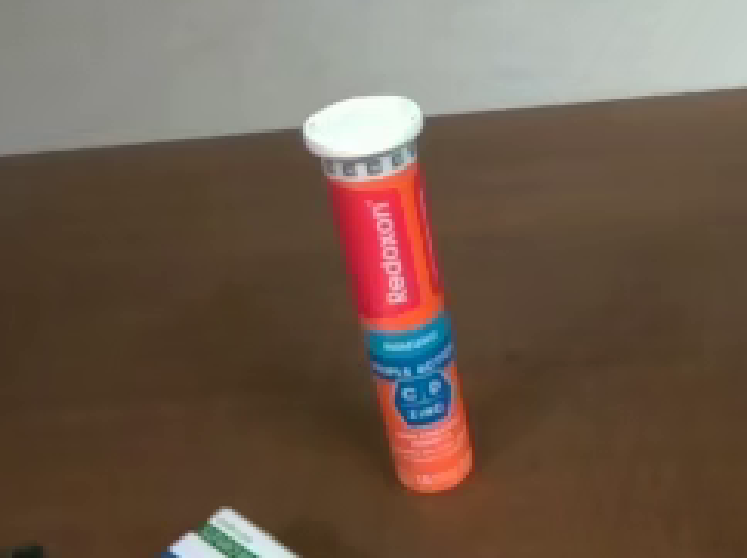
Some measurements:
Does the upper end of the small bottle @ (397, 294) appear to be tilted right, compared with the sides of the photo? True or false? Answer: false
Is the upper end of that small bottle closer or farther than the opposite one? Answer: closer
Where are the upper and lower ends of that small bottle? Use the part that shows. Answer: (353, 98) and (441, 491)
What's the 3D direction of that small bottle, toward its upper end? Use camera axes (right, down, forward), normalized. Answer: x=-0.19, y=-0.80, z=-0.57
